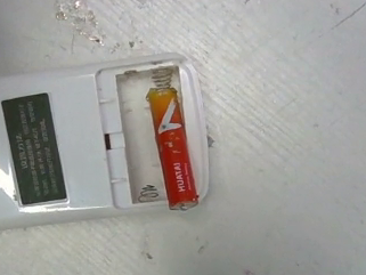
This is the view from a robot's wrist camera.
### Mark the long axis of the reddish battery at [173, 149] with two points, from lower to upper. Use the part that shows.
[184, 209] and [161, 86]

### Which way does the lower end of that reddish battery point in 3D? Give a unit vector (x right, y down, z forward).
(0.19, 0.96, -0.20)

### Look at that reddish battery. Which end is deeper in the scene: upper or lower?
The upper end

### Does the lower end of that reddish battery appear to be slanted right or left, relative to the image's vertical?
Right

